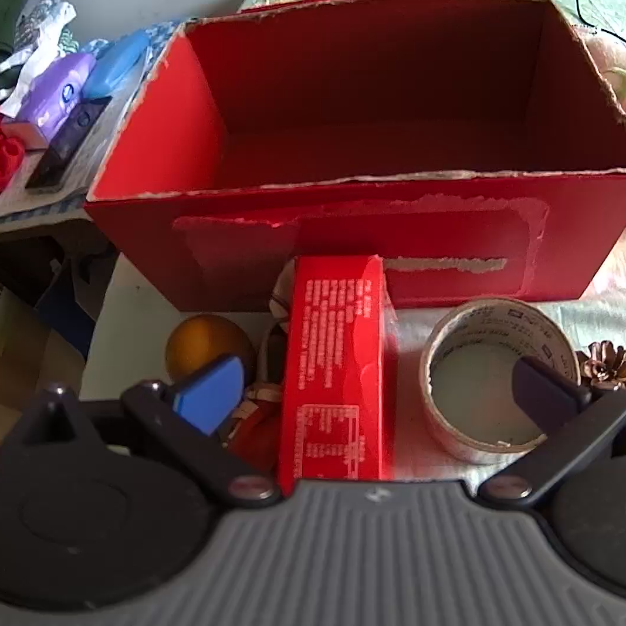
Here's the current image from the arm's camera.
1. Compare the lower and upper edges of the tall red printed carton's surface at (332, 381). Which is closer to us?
Lower.
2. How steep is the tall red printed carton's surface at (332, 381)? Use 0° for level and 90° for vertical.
2°.
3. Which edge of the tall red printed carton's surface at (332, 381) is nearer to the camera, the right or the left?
Right.
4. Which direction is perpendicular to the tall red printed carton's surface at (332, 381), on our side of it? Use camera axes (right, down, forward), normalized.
[-0.20, -0.38, -0.90]
